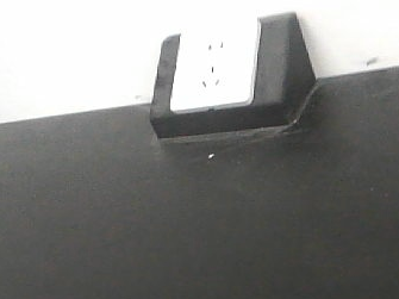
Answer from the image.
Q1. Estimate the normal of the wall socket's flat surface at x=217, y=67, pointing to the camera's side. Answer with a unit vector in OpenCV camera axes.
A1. [-0.48, -0.43, -0.76]

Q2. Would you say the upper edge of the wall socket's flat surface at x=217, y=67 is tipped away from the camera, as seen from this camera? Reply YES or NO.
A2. YES

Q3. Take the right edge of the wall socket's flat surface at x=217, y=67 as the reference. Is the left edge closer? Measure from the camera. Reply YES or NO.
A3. NO

